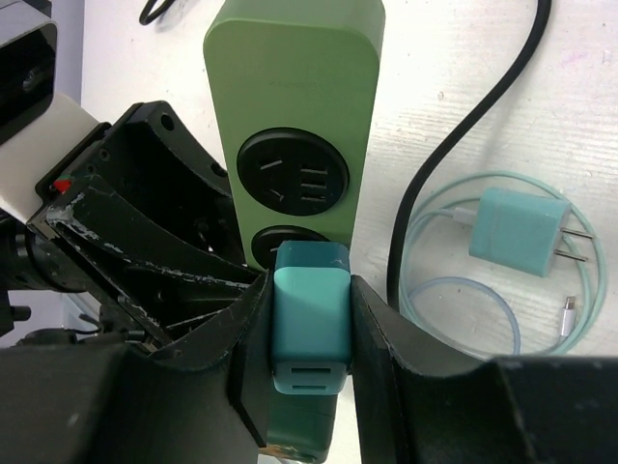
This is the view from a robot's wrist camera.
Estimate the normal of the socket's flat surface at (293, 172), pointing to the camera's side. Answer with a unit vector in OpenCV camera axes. x=-0.15, y=0.77, z=-0.62
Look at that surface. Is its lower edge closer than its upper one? No.
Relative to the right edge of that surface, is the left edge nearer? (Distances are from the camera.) No.
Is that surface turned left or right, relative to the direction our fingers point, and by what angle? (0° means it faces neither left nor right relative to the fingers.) Left by 8°.
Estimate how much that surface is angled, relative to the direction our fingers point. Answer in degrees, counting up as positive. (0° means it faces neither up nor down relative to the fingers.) -2
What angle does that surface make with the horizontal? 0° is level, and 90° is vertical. 53°.
